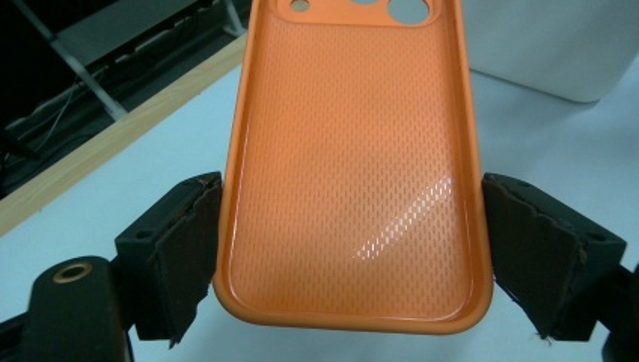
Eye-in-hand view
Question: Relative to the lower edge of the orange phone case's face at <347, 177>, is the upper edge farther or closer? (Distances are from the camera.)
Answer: farther

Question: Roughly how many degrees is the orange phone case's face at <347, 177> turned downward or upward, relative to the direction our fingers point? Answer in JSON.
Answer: {"direction": "up", "degrees": 35}

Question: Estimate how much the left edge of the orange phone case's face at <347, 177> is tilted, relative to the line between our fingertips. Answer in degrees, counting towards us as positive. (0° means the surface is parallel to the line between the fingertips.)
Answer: -2

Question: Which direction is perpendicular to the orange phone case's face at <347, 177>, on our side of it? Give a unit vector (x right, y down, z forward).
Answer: x=-0.03, y=-0.30, z=-0.95

